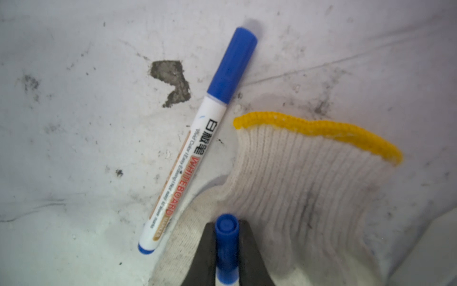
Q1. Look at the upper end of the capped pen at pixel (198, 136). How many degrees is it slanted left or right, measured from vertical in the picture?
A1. right by 25°

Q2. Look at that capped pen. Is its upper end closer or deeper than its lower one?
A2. closer

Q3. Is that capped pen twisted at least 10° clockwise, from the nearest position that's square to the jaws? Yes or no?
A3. yes

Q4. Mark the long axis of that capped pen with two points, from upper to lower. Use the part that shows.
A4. (248, 30) and (144, 254)

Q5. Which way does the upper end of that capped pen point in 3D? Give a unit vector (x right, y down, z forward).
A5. [0.47, -0.86, -0.19]

